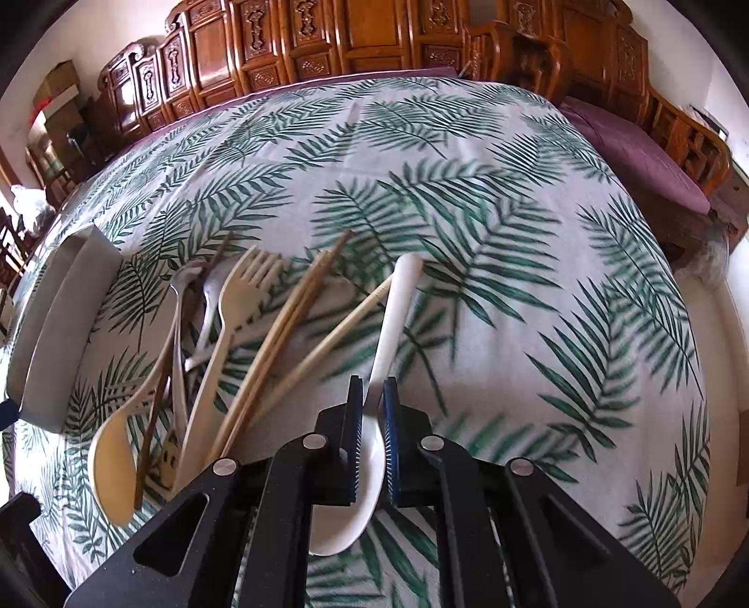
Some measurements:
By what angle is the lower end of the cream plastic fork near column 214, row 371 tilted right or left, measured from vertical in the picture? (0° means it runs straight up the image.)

16 degrees left

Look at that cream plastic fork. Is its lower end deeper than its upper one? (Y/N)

N

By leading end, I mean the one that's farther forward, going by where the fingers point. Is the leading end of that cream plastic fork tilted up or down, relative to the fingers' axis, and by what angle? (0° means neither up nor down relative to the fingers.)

48 degrees up

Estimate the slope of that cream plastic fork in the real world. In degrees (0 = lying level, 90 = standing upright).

1 degree

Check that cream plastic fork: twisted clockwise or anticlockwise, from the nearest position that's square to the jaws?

Clockwise

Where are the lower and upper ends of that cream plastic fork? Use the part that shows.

column 187, row 500 and column 261, row 247

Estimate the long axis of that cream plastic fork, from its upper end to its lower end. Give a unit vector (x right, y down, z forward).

(-0.15, 0.86, -0.48)

